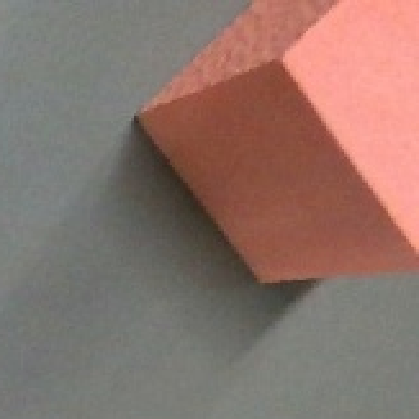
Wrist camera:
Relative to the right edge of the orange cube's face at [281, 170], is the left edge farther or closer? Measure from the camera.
farther

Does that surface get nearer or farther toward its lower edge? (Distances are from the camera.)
farther

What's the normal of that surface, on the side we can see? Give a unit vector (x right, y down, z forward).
[-0.64, 0.64, -0.43]

